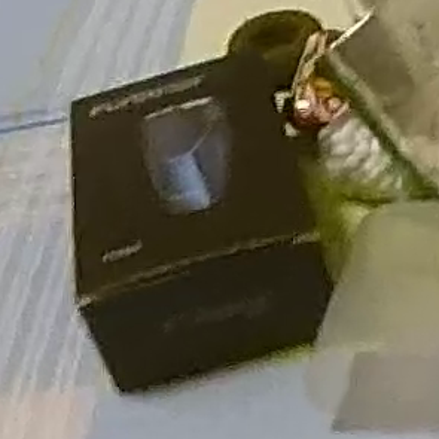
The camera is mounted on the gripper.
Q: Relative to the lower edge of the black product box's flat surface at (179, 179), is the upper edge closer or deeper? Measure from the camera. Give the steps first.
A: Normal (right, down, forward): x=-0.24, y=-0.77, z=-0.59
Result: Deeper.
